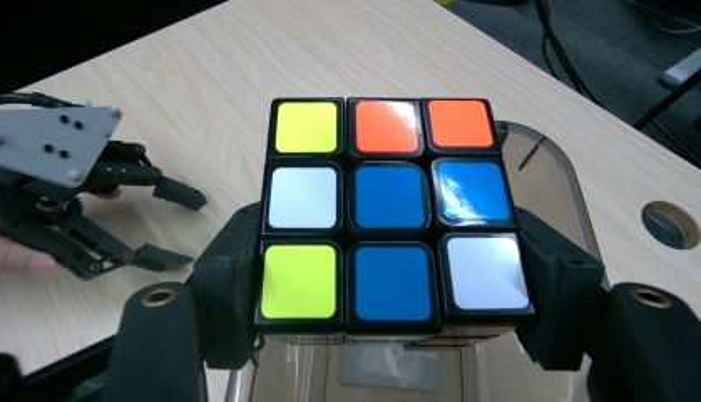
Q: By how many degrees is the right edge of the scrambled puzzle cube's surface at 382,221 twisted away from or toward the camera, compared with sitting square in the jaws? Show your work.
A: Normal (right, down, forward): [0.02, -0.42, -0.91]
Line between the fingertips: [1.00, 0.01, 0.02]
Result: 0 degrees
